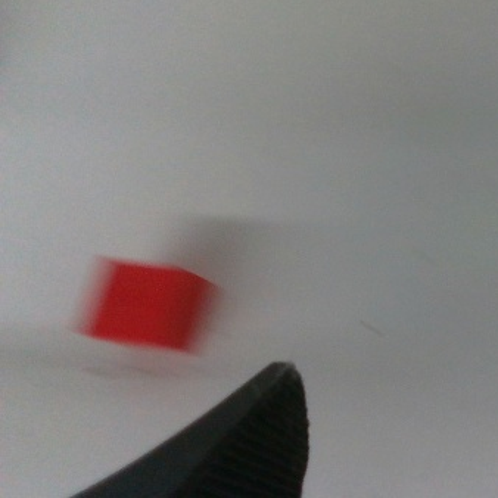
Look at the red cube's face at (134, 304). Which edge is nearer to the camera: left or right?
Right
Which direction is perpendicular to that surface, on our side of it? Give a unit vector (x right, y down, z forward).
[-0.22, -0.13, -0.97]
